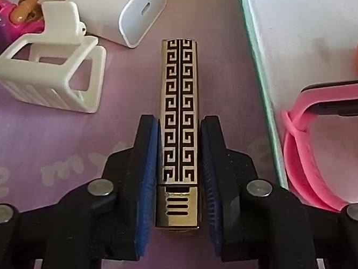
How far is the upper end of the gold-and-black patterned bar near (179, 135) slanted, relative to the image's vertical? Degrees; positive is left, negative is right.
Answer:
-2
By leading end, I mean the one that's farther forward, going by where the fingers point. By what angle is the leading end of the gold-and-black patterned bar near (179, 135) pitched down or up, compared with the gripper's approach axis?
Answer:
36° up
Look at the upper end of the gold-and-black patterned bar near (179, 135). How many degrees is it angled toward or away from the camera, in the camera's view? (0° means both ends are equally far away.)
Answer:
24° away from the camera
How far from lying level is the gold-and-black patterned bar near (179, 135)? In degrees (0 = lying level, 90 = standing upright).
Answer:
1°
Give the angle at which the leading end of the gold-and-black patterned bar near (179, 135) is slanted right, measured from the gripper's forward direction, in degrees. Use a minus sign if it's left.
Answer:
2
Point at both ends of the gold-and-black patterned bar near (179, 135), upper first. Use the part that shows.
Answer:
(181, 39) and (176, 230)
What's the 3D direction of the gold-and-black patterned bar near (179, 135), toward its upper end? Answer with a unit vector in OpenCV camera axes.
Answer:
x=0.02, y=-0.93, z=0.38
